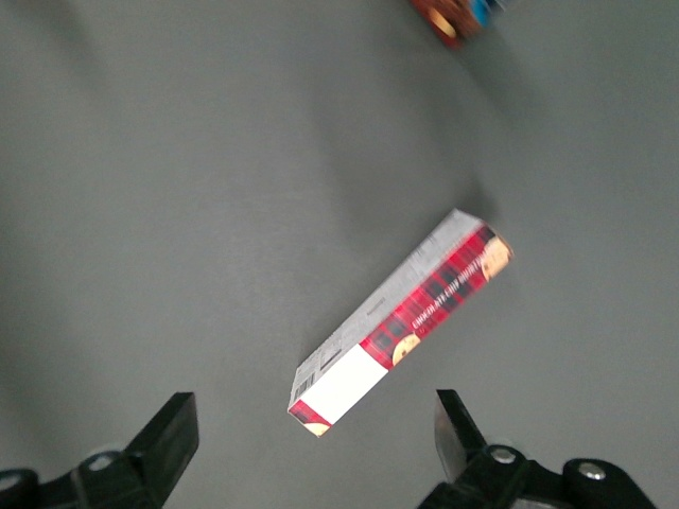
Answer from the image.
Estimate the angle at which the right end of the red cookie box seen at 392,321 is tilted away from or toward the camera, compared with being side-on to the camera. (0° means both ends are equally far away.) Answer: toward the camera by 9 degrees
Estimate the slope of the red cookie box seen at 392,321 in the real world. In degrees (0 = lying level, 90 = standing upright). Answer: 2 degrees
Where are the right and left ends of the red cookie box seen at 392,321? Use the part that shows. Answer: 491,227 and 291,415
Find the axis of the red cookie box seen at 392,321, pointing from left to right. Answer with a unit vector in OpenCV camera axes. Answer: [0.70, -0.70, -0.12]
